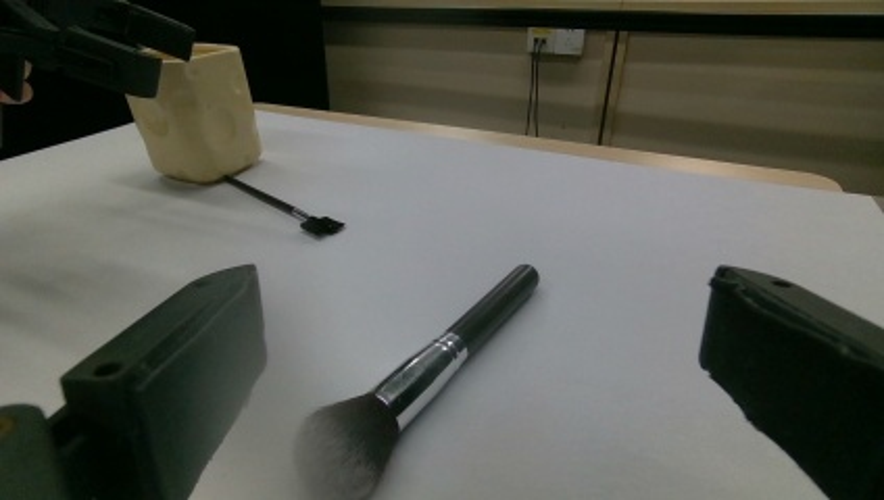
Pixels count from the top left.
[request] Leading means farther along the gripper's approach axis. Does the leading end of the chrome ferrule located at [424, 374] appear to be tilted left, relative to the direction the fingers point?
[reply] no
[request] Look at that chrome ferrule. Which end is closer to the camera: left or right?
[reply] left
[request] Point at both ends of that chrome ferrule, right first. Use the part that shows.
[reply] [461, 339] and [386, 410]
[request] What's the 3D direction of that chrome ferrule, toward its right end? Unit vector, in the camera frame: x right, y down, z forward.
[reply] (0.60, -0.41, 0.69)
